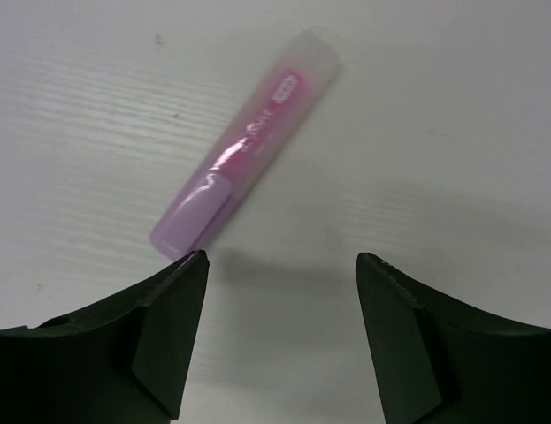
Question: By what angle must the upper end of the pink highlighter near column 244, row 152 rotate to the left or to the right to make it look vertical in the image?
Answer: turn it 37° to the left

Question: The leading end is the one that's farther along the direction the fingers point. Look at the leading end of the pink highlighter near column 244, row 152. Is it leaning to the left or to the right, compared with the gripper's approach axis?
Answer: to the right

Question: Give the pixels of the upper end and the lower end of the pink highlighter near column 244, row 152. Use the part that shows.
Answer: column 325, row 43 and column 167, row 256

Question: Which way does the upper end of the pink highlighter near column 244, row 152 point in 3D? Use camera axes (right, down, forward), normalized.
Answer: [0.60, -0.79, -0.09]

